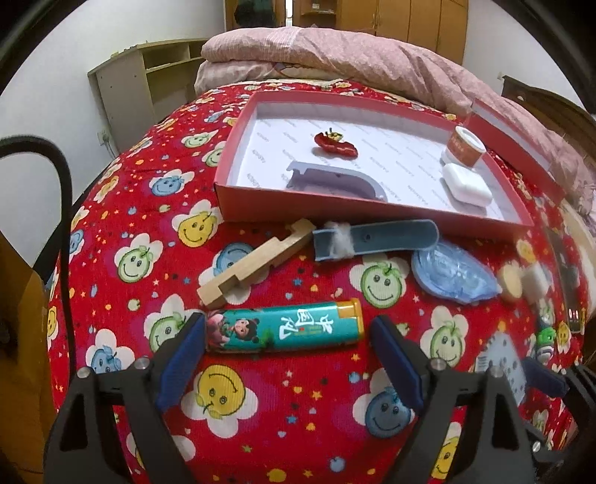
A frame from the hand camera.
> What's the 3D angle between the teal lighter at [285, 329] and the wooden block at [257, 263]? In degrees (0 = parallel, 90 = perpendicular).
31°
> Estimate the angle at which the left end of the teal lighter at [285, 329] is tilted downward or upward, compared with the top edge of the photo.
Downward by 5°
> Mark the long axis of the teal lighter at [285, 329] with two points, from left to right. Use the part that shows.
[208, 332] and [362, 320]
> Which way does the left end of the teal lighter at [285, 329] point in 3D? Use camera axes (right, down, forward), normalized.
x=-0.99, y=0.08, z=-0.07
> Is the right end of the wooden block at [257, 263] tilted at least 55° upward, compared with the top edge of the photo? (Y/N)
N
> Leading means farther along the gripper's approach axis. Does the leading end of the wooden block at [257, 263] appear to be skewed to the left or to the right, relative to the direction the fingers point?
To the right
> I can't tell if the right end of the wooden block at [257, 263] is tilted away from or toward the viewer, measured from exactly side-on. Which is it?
Away from the viewer
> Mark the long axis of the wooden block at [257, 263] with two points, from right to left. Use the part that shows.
[315, 227] and [199, 300]
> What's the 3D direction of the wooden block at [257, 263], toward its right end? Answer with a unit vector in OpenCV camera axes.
x=0.79, y=-0.49, z=0.36
